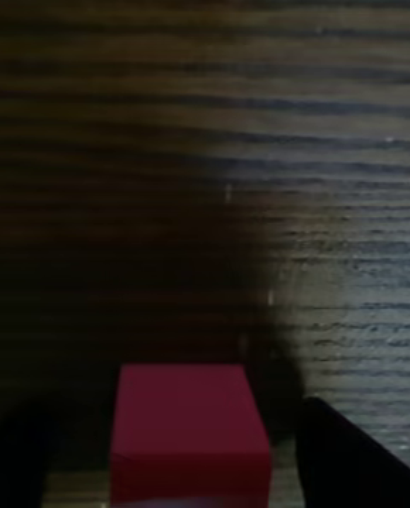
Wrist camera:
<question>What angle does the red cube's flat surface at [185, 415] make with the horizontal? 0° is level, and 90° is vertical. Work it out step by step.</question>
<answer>Normal (right, down, forward): (0.05, -0.95, -0.31)
Up: (0.10, 0.26, -0.96)
Result: 87 deg.</answer>
